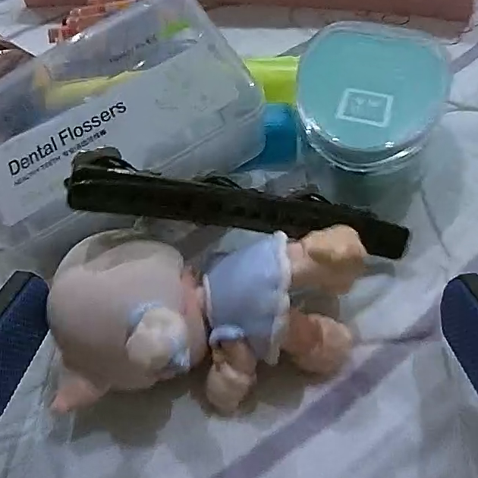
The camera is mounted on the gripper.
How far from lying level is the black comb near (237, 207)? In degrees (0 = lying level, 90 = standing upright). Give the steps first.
Ends: right (412, 227); left (64, 180)
Axis, left to right (right, down, forward): (0.94, 0.10, 0.33)
Up: (-0.07, -0.57, -0.82)
Result: 23 degrees.

